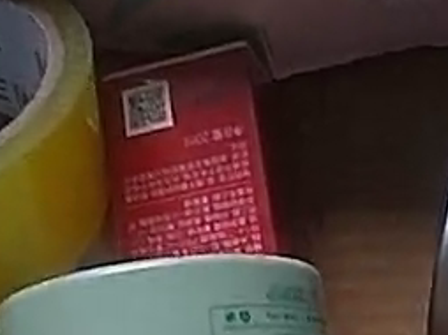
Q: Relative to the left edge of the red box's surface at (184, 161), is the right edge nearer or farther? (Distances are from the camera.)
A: Nearer
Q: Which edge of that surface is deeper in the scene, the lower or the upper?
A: The upper edge
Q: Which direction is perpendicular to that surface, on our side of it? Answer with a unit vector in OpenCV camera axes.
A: [-0.28, -0.28, -0.92]
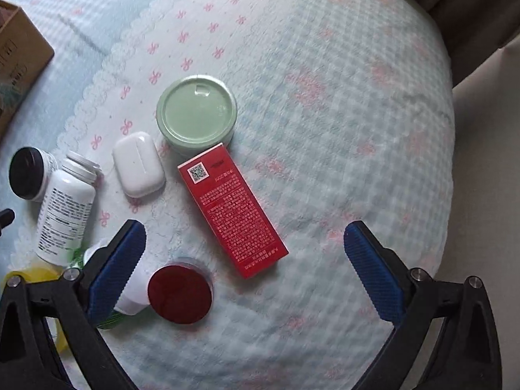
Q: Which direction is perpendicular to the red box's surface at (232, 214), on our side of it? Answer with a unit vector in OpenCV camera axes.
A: [0.13, -0.06, -0.99]
